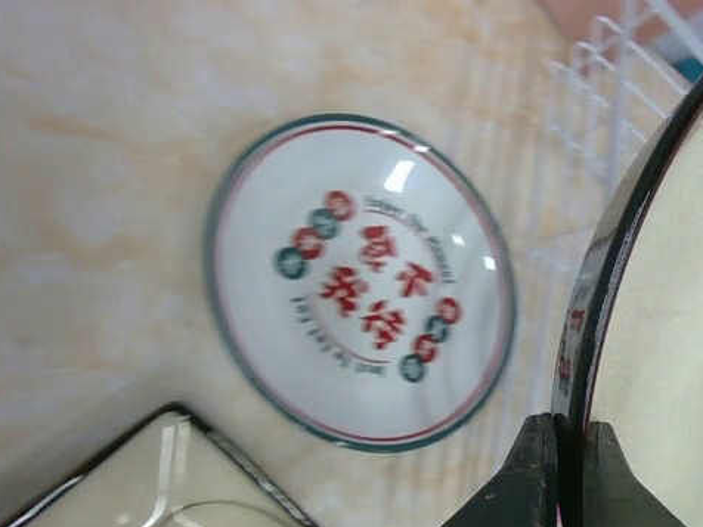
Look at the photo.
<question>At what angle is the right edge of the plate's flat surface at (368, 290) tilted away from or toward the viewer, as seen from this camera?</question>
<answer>30° away from the viewer</answer>
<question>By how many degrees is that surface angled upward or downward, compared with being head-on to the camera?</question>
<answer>14° upward</answer>
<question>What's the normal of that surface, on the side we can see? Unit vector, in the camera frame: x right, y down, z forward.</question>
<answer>x=0.47, y=-0.24, z=-0.85</answer>
